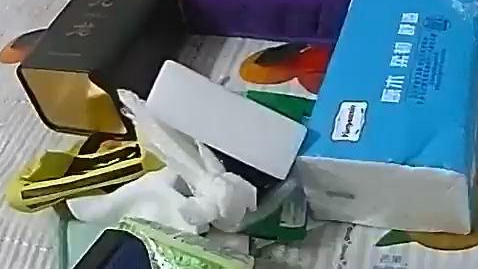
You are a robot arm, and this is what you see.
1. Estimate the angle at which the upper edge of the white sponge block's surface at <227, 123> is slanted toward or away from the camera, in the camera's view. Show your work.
Normal (right, down, forward): x=-0.08, y=0.10, z=-0.99
Result: toward by 5°
